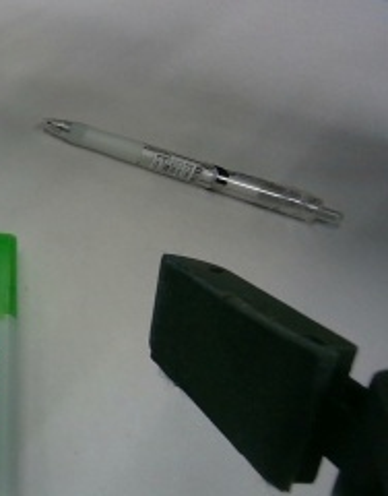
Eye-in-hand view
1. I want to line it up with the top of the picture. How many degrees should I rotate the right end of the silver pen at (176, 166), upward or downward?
Turn it up by 18 deg
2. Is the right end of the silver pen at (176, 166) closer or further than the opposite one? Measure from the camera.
Further
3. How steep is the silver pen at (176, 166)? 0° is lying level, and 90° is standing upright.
1 deg
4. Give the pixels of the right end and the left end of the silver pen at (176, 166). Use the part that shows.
(342, 219) and (43, 124)
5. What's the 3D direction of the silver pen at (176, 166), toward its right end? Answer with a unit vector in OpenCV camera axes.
x=0.90, y=0.36, z=0.23
